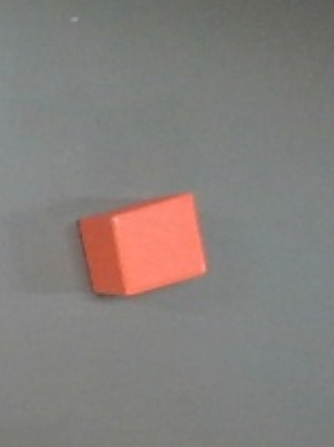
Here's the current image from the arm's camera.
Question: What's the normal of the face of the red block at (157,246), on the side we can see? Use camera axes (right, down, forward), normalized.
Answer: x=0.49, y=0.01, z=-0.87

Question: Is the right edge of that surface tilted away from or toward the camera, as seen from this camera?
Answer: away from the camera

